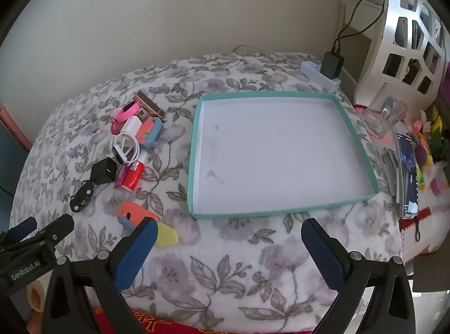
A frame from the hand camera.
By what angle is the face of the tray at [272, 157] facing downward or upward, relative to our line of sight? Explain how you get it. Normal (right, down, forward): (-0.10, -0.49, -0.87)
Result: Up by 32°.
